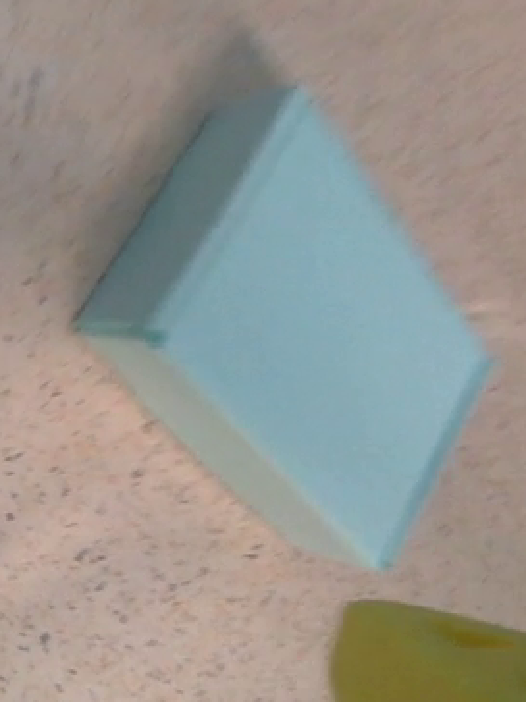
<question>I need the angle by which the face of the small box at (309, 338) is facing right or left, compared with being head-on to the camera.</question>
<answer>51° right</answer>
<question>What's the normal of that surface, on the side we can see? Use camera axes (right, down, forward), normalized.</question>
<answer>[0.74, 0.07, -0.67]</answer>
